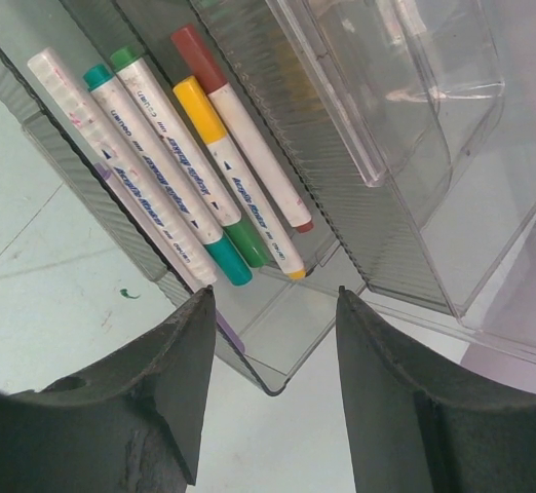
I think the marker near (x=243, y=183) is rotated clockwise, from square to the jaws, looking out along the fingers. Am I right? No.
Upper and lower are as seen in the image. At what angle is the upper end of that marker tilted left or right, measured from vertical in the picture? 31° left.
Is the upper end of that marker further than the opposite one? No.
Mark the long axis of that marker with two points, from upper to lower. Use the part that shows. (x=181, y=81) and (x=300, y=279)
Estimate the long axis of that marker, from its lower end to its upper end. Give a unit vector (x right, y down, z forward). (-0.47, -0.76, -0.44)
